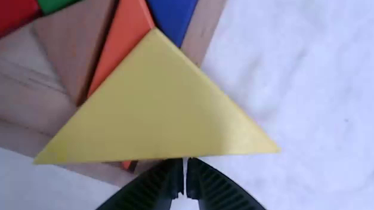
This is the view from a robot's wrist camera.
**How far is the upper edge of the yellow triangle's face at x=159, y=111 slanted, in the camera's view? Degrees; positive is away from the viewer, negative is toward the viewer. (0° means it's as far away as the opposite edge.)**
-17

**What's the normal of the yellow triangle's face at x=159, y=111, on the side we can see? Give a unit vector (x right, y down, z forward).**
[-0.07, 0.26, -0.96]

